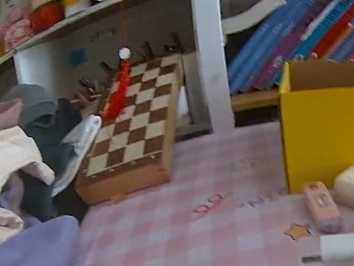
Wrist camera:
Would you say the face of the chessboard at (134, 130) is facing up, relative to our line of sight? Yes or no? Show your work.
Normal (right, down, forward): x=-0.31, y=-0.70, z=-0.65
Result: Yes.
